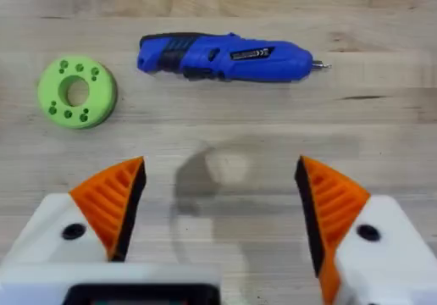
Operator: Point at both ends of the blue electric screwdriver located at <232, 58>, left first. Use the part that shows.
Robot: <137, 51> and <329, 65>
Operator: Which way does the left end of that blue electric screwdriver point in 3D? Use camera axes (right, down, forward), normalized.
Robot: (-1.00, -0.09, 0.02)
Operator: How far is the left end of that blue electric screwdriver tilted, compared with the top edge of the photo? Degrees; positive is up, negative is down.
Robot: 4
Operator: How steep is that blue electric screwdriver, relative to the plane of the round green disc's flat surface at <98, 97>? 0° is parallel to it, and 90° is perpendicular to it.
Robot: 1 degree
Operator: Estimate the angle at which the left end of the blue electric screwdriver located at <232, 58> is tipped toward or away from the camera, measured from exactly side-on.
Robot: 0 degrees
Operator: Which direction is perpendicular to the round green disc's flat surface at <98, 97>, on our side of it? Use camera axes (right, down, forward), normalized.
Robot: (0.00, -0.02, -1.00)
